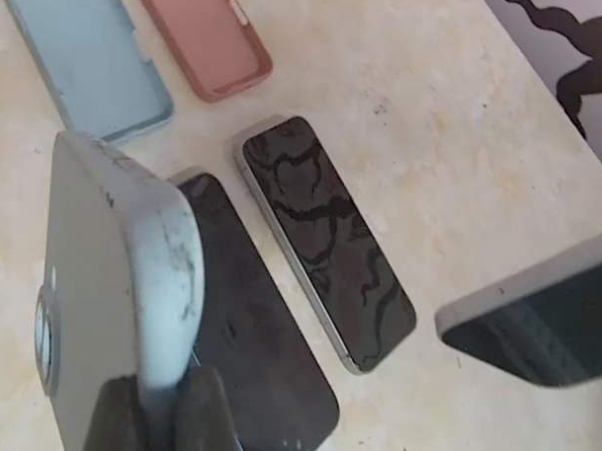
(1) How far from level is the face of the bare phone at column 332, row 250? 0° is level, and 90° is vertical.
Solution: 1°
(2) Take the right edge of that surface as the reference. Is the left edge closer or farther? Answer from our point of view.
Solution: Closer
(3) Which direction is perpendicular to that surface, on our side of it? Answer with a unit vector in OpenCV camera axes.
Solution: (0.62, -0.33, -0.71)
